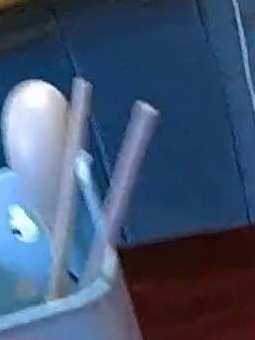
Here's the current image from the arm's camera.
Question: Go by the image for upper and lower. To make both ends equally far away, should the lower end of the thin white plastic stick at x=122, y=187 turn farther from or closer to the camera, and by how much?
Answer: Turn it closer to the camera by 29 degrees

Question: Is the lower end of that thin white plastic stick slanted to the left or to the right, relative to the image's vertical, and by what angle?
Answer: Left by 17 degrees

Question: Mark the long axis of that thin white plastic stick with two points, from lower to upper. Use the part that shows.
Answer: x=96, y=273 and x=148, y=103

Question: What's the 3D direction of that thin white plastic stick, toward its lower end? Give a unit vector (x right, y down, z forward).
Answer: x=-0.26, y=0.86, z=0.44

